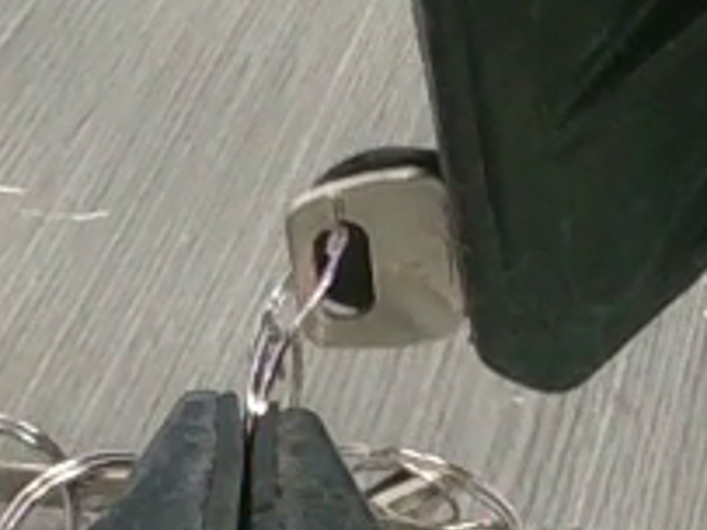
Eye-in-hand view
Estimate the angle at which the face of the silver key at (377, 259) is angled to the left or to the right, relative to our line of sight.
0°
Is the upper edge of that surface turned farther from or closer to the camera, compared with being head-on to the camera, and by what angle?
37° closer
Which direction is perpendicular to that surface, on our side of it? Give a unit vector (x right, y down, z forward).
(-0.01, 0.61, -0.79)
